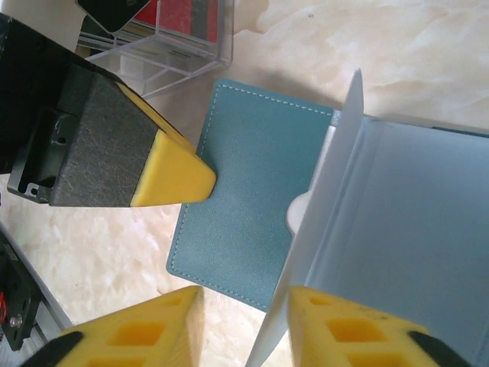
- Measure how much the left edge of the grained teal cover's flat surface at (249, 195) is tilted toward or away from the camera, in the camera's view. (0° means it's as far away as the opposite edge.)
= away from the camera by 18 degrees
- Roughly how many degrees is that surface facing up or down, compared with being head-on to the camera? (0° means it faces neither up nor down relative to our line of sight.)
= up by 1 degree
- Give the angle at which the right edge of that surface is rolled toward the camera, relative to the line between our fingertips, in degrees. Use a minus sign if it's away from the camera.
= 19
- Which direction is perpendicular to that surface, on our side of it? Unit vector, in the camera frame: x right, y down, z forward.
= x=-0.32, y=-0.06, z=-0.94
